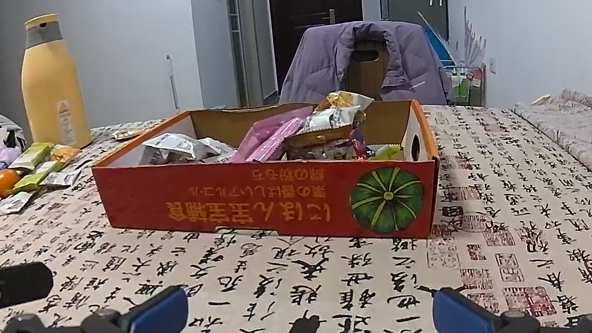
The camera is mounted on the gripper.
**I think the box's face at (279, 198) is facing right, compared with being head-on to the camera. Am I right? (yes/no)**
no

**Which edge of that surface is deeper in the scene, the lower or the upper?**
lower

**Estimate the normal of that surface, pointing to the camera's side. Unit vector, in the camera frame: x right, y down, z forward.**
x=-0.21, y=0.42, z=-0.88

